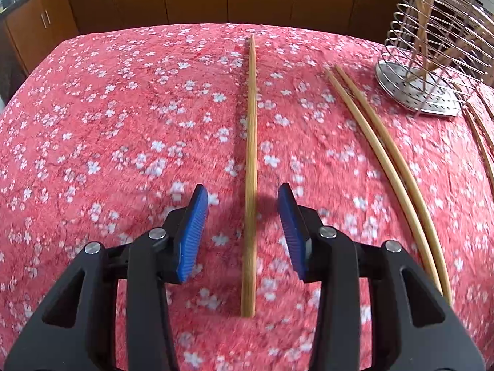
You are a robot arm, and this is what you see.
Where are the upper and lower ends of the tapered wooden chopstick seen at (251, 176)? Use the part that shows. (252, 34) and (247, 317)
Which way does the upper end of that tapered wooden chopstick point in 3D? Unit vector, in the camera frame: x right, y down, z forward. x=0.02, y=-0.90, z=0.43
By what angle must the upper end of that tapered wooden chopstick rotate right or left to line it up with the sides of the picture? turn it 1° left
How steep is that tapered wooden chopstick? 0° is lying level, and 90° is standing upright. 0°
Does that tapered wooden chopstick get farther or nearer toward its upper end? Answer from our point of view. farther
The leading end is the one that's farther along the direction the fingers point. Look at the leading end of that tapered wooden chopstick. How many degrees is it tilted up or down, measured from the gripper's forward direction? 36° up
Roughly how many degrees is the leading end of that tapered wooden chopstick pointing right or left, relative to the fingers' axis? 2° right
